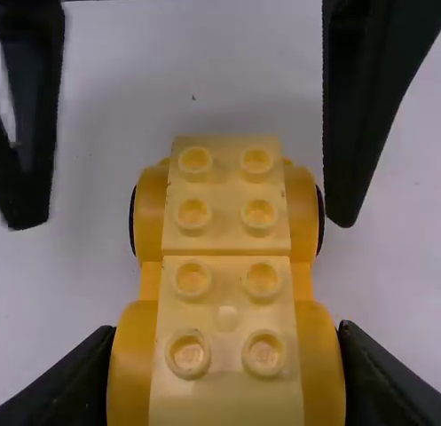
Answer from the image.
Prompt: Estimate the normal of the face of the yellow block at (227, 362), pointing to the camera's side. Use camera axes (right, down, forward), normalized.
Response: [0.00, -0.46, -0.89]

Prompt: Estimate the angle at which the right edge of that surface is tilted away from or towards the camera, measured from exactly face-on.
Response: away by 1 deg

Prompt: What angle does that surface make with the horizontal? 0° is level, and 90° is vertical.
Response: 3 deg

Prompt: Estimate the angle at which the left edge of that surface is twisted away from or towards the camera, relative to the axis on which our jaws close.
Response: towards by 1 deg

